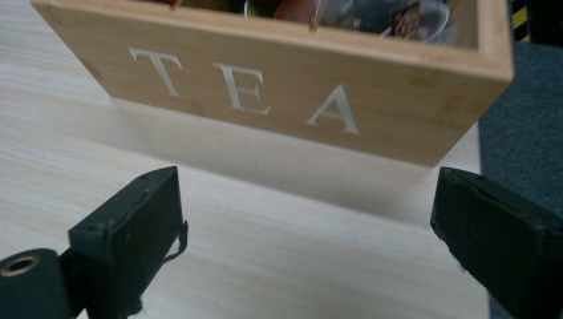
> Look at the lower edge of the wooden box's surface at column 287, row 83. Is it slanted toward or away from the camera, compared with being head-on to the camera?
away
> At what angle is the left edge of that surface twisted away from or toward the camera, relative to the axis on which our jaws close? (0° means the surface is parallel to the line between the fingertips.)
away by 17 degrees
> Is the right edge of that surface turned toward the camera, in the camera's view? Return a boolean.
true
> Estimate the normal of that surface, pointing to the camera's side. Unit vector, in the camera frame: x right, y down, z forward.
(-0.29, 0.84, -0.46)
